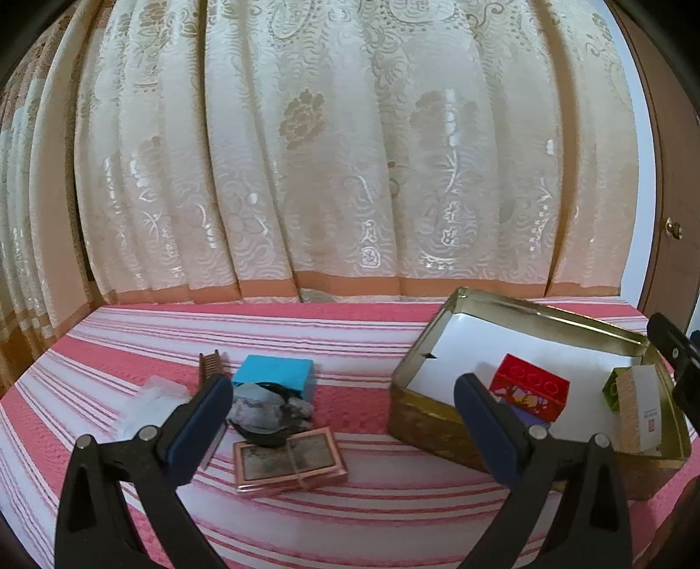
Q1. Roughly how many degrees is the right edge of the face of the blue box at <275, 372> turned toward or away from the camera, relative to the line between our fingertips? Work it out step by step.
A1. Normal (right, down, forward): (-0.03, -0.92, -0.39)
Line between the fingertips: (1.00, 0.01, 0.04)
Result: Toward by 3 degrees.

